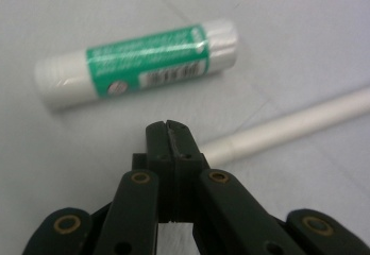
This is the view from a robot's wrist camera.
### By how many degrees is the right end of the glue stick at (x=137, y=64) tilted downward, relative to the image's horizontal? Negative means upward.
-14

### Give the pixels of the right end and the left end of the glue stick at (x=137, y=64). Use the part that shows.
(x=238, y=40) and (x=38, y=89)

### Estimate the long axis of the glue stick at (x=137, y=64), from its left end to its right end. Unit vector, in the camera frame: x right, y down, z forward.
(0.96, -0.24, 0.17)

